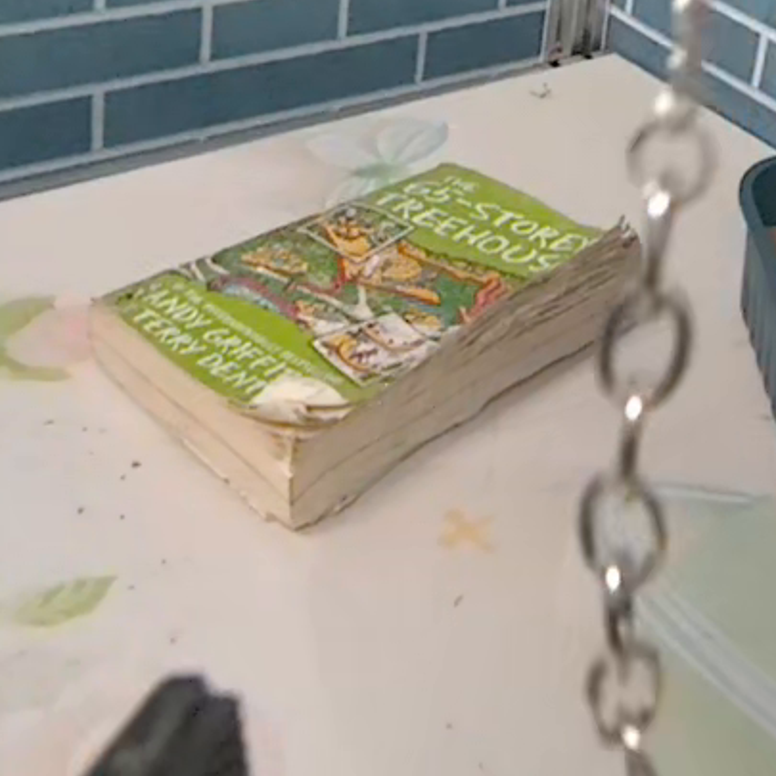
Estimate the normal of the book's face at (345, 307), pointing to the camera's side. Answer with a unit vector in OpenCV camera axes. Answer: x=0.05, y=-0.82, z=-0.57
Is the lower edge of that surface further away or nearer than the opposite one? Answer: Nearer.
